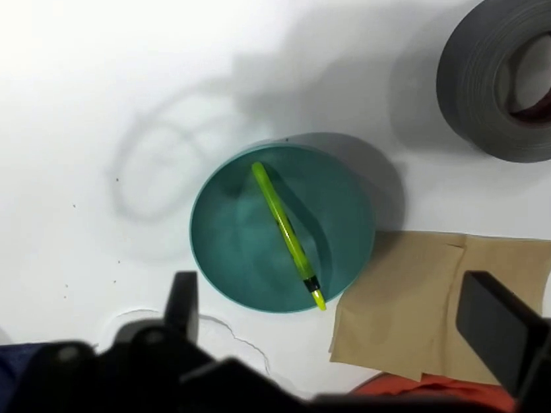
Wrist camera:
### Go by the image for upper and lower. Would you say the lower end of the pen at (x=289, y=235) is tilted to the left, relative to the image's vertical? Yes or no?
no

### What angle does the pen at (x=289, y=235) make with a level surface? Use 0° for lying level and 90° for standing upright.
20 degrees

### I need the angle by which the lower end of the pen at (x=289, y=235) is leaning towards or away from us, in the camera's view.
7 degrees away

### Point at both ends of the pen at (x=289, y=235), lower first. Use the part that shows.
(x=324, y=309) and (x=255, y=162)

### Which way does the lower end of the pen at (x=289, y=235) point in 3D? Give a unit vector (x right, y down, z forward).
(0.42, 0.90, 0.05)

